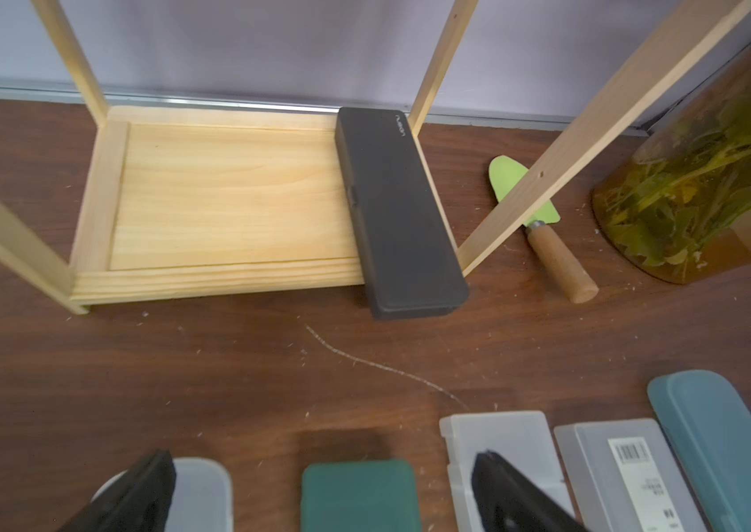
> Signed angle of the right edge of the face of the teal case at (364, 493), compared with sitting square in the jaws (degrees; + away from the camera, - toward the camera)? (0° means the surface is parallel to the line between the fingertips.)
10
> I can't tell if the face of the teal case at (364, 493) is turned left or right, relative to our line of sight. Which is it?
right
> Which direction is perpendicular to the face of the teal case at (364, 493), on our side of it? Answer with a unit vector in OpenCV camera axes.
(0.31, -0.43, -0.85)
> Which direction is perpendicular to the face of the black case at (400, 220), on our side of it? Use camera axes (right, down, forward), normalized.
(0.26, -0.49, -0.83)
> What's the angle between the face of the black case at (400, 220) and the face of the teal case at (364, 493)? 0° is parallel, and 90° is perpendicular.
4 deg
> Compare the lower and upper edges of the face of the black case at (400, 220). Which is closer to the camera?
lower
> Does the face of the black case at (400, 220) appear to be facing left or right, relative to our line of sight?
right
